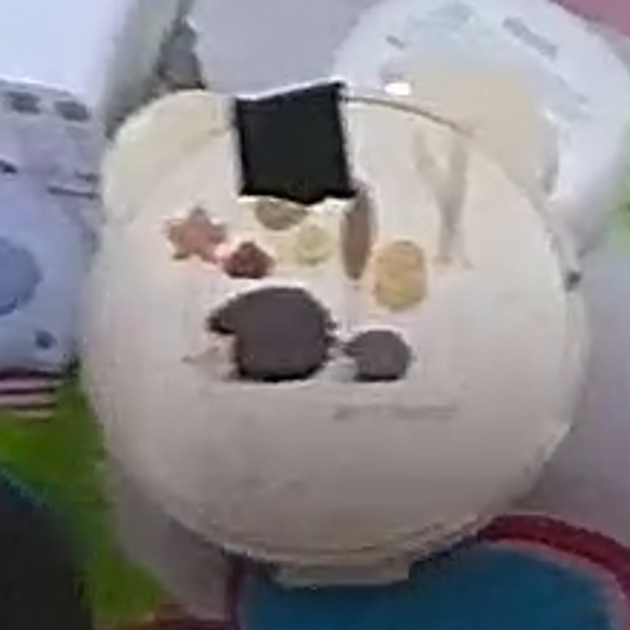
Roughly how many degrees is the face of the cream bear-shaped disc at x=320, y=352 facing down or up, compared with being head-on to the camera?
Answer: 13° up
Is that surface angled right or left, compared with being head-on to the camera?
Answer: left
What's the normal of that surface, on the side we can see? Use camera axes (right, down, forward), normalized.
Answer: [-0.24, -0.24, -0.94]
